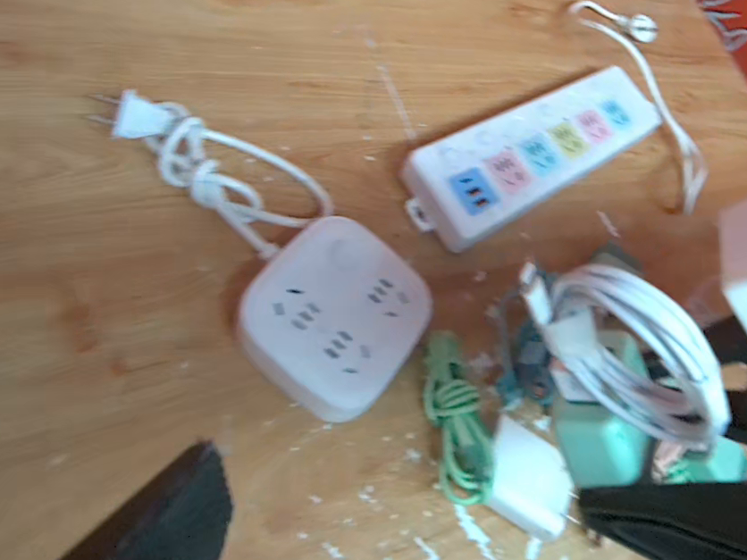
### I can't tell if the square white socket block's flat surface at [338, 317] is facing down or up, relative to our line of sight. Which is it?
up

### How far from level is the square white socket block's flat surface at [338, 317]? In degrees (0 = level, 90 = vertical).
0 degrees

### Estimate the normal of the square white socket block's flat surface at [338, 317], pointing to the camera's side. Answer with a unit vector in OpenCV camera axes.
x=0.29, y=-0.40, z=-0.87

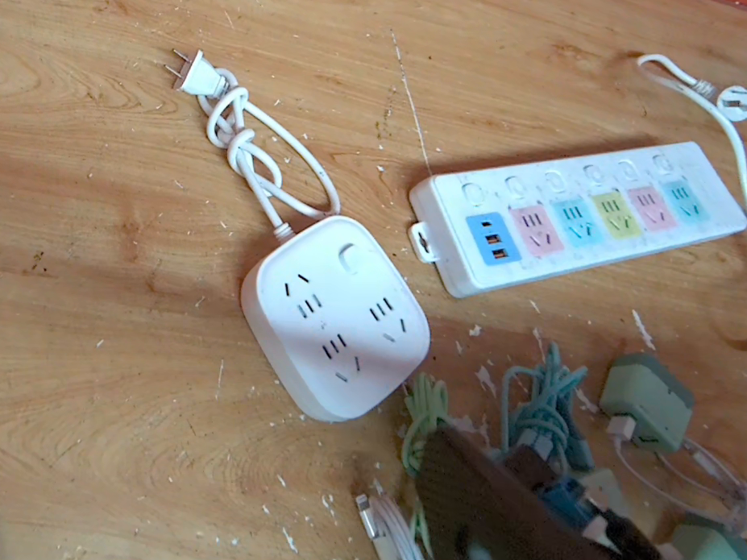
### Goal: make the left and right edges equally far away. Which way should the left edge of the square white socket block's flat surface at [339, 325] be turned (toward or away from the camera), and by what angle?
turn it 31 degrees away from the camera

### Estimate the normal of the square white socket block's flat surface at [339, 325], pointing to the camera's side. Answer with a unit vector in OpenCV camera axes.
x=0.55, y=-0.28, z=-0.79

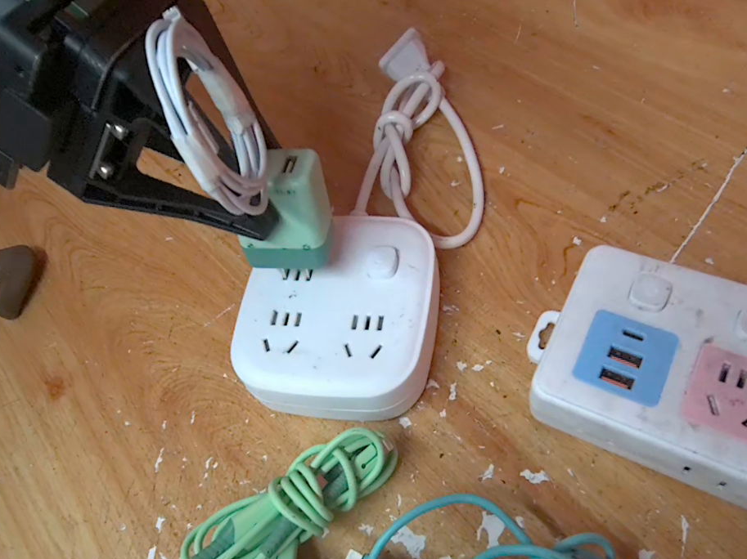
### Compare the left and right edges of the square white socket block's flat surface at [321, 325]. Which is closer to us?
right

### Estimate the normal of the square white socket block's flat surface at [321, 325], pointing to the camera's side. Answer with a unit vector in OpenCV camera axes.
x=-0.20, y=-0.57, z=-0.80

